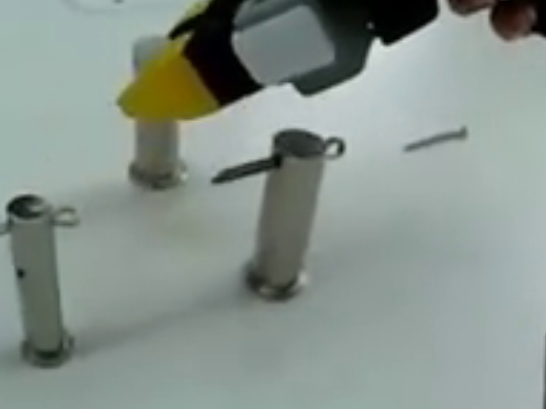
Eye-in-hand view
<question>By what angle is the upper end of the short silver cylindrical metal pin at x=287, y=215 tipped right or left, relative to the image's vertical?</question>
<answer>Right by 12°.</answer>
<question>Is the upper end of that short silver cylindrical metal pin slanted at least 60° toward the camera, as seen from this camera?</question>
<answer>No.</answer>
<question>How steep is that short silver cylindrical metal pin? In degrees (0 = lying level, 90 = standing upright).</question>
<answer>89°.</answer>
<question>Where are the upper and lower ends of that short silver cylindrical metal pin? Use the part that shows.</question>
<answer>x=304, y=130 and x=268, y=299</answer>
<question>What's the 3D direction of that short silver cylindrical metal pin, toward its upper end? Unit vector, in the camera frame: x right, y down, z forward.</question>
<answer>x=0.15, y=-0.80, z=-0.58</answer>
